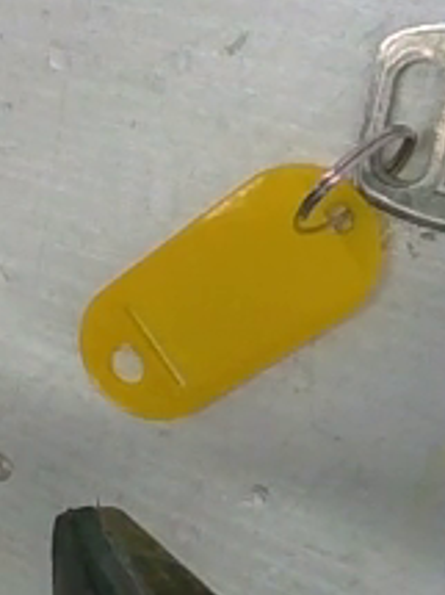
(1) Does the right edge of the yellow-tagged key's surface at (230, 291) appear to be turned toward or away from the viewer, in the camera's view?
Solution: Toward
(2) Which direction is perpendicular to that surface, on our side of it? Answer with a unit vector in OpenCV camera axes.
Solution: x=-0.34, y=0.26, z=-0.90
